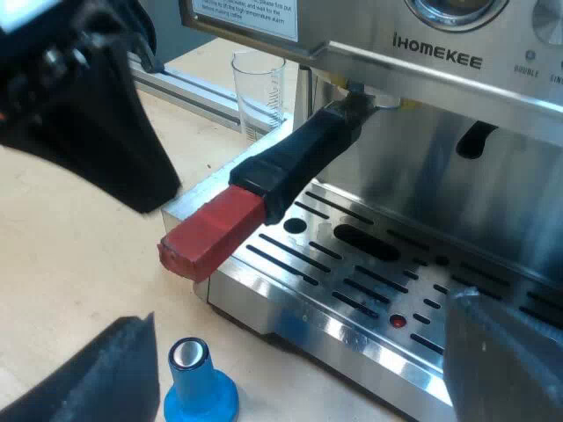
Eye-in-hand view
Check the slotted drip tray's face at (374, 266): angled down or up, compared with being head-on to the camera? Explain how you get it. Normal (right, down, forward): (-0.02, -0.76, -0.66)
Result: Up.
